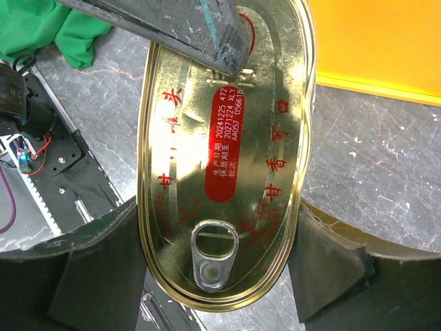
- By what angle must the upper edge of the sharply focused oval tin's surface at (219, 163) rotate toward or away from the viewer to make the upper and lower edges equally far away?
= Turn it 4 degrees away from the viewer.
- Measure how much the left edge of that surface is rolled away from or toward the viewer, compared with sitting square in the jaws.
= 4 degrees away.
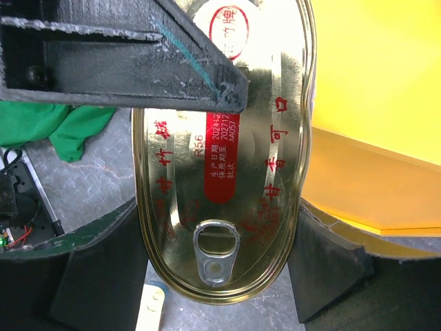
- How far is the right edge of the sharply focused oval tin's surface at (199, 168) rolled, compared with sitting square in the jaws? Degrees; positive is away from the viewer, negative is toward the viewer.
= -1
